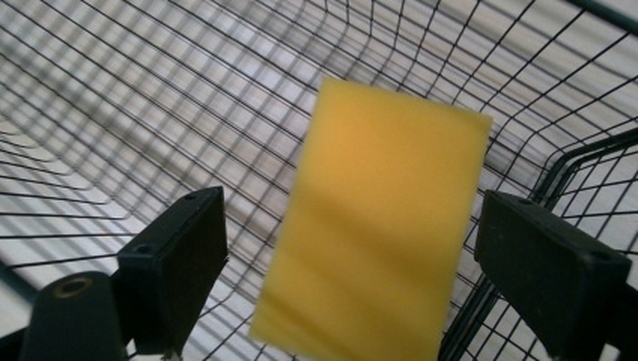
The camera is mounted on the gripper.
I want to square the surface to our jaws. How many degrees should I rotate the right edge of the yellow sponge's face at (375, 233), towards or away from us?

turn it away from us by 5°

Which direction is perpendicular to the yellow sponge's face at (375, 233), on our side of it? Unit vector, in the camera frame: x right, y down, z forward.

x=-0.08, y=-0.15, z=-0.99

